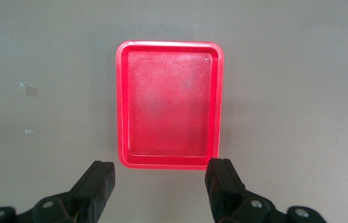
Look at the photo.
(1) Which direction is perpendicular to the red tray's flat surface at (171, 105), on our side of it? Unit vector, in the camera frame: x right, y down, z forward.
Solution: [-0.02, 0.22, -0.98]
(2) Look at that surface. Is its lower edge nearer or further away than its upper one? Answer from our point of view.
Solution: Further away
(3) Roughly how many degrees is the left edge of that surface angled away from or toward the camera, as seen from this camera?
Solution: Away by 2 degrees
